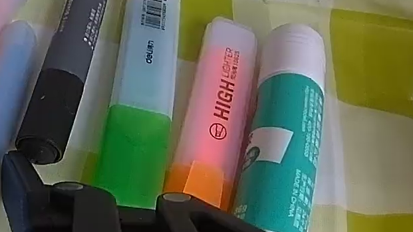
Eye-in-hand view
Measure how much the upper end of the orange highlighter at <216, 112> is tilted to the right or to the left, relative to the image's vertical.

12 deg right

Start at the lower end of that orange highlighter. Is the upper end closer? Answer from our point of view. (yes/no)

no

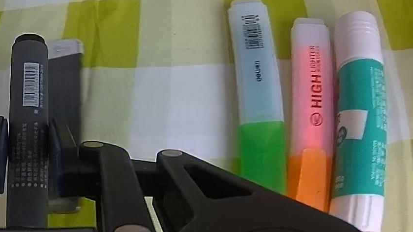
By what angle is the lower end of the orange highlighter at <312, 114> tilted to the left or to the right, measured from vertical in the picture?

1 deg left

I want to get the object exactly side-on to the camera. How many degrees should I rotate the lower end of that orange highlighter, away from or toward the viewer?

turn it 24 deg away from the viewer

